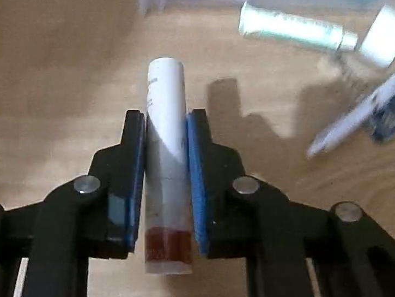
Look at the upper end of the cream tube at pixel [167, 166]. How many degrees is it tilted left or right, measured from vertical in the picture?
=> left by 3°
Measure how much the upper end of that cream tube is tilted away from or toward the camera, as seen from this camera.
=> away by 24°
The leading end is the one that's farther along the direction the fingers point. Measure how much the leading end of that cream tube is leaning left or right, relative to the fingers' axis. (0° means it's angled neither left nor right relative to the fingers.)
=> left by 2°
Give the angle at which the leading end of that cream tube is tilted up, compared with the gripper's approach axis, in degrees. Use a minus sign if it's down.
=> 31
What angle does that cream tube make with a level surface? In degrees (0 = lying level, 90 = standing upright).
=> 2°
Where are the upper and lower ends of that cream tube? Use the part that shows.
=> [162, 57] and [172, 274]
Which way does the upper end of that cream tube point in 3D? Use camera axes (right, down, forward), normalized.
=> x=-0.09, y=-0.91, z=0.40
